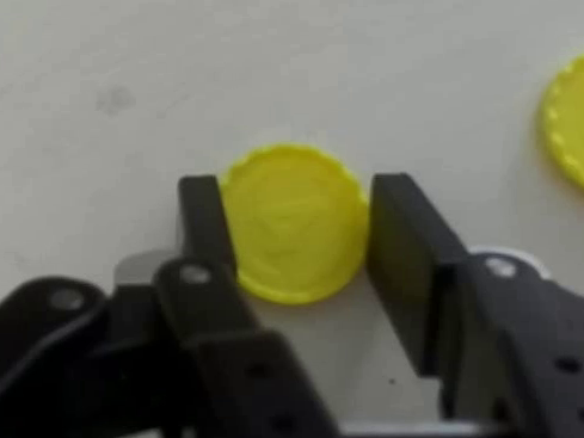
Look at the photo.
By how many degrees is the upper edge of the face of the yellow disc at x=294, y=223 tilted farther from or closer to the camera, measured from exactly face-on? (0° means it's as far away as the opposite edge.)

8 degrees farther

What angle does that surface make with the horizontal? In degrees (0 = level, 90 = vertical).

2 degrees

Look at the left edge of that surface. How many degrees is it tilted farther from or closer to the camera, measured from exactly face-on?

5 degrees closer

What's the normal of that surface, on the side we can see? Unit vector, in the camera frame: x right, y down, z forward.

(0.09, -0.14, -0.99)

